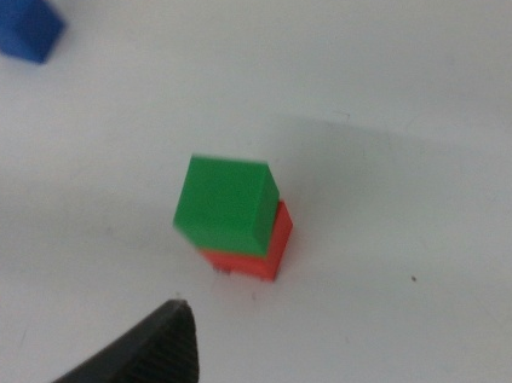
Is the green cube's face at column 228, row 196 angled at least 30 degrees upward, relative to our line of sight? No.
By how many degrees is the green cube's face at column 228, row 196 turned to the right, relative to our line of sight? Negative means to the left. -14
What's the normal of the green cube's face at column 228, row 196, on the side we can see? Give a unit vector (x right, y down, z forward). (-0.18, -0.34, -0.92)
